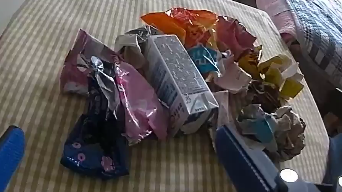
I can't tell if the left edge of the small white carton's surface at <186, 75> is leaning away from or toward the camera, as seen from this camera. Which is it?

toward

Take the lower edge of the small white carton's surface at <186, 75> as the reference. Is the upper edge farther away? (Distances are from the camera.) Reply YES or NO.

YES

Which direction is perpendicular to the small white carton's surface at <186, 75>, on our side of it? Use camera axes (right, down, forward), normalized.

[0.29, -0.57, -0.77]

